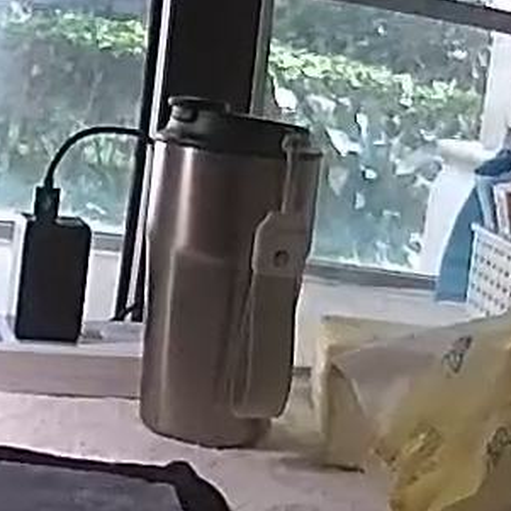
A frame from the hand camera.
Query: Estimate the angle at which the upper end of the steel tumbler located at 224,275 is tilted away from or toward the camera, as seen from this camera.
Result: 8° toward the camera
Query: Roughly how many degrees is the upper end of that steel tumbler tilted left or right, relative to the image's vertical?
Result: 6° right
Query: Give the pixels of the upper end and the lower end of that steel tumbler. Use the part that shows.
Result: 239,102 and 202,446
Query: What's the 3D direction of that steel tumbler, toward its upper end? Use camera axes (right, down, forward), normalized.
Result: x=0.11, y=-0.99, z=-0.11
